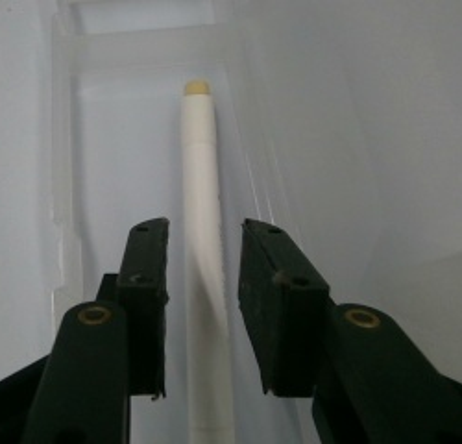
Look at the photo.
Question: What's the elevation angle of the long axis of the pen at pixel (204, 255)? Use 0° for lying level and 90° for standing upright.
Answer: 1°

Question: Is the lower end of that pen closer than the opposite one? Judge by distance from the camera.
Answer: yes

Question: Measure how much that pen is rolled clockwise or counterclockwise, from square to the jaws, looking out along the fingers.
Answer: 1° counterclockwise

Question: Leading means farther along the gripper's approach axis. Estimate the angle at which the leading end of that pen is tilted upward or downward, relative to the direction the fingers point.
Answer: 52° upward

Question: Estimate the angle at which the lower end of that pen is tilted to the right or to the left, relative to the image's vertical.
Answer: 3° to the right

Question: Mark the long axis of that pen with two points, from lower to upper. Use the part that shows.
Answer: (213, 443) and (196, 80)

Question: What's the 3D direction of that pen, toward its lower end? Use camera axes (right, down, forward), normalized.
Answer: [0.07, 0.94, -0.33]

